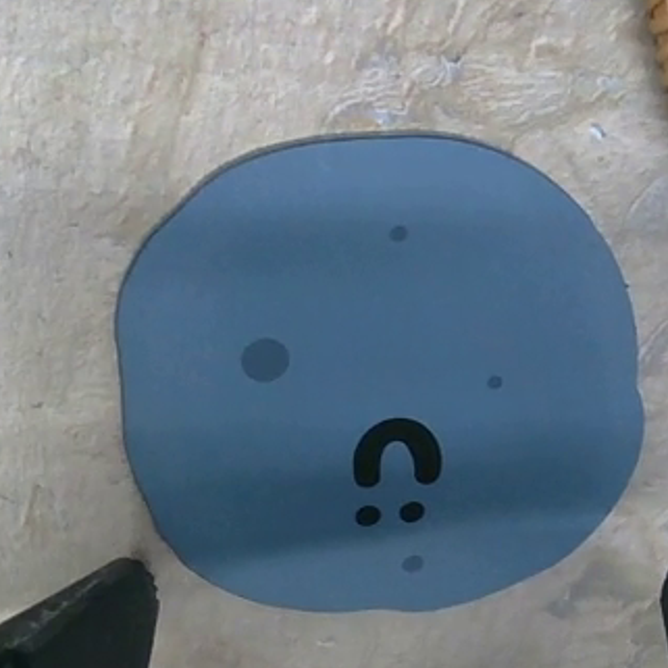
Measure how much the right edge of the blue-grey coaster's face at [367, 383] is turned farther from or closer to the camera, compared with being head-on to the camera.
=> farther by 10°
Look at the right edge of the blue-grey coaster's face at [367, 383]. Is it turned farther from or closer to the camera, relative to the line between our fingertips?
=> farther
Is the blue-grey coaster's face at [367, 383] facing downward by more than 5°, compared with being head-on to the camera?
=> yes
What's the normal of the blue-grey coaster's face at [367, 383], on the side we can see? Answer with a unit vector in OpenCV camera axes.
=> [0.13, 0.43, -0.89]
